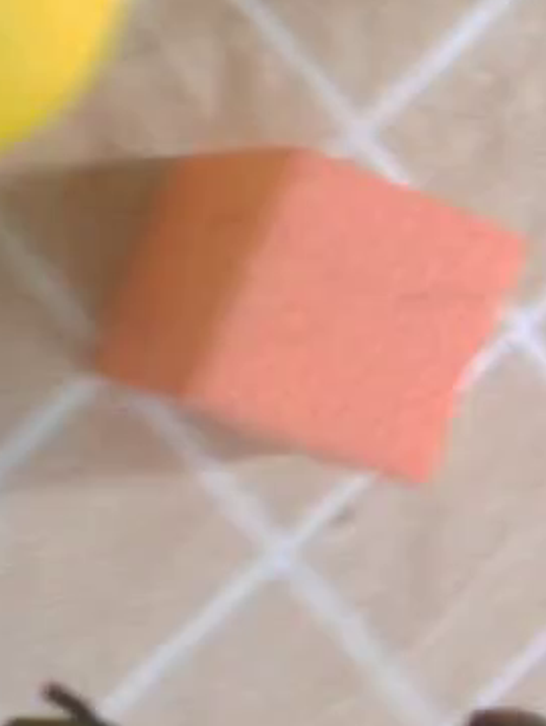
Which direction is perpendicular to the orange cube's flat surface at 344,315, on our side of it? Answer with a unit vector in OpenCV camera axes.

(0.42, 0.04, -0.90)

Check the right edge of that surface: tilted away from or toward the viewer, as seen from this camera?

Away.

